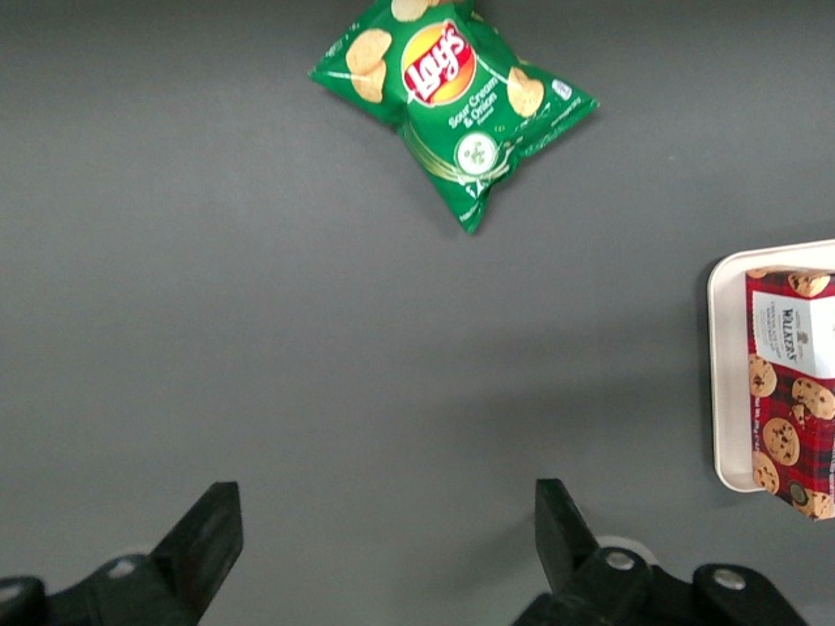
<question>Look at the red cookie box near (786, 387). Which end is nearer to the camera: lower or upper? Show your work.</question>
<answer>Ends: lower (792, 515); upper (781, 266)
Axis, upper to lower (right, down, forward): (0.12, 0.99, 0.10)
Result: Upper.</answer>
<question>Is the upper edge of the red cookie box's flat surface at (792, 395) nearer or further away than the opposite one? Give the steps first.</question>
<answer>Normal (right, down, forward): (-0.99, 0.12, 0.00)
Result: Nearer.</answer>
